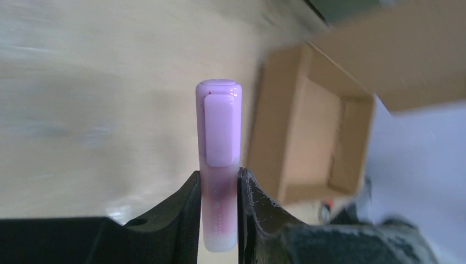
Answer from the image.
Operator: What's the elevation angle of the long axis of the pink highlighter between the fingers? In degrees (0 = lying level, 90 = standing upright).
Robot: 16 degrees.
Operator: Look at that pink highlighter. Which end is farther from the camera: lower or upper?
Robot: The lower end.
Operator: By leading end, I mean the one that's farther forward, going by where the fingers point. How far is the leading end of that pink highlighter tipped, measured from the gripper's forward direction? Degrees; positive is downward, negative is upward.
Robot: -67
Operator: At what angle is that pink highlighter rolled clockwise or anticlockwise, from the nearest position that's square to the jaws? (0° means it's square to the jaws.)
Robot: 0 degrees.
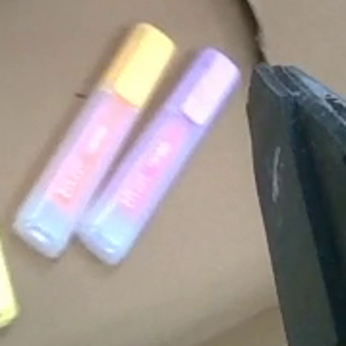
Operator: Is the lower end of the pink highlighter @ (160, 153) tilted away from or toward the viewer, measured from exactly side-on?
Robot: Toward the viewer.
